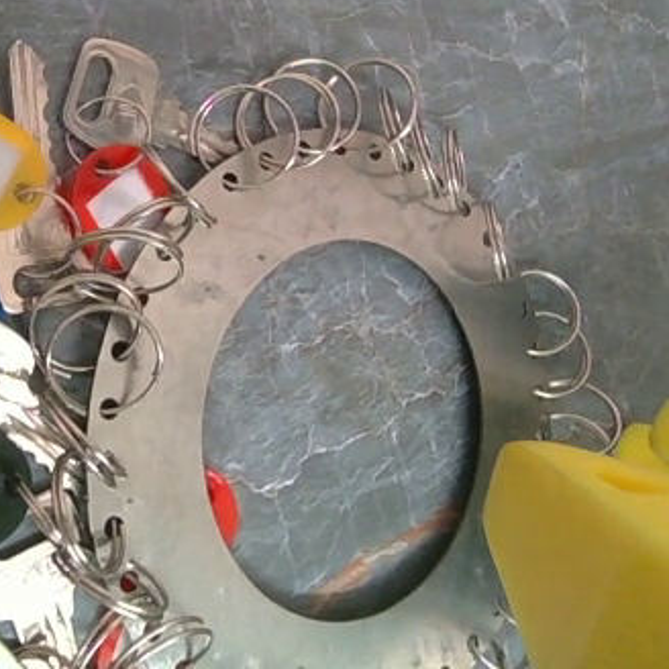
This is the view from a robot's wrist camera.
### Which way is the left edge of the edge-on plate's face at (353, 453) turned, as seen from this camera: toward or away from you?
toward

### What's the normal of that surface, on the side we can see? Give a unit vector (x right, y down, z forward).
x=0.67, y=0.05, z=-0.74

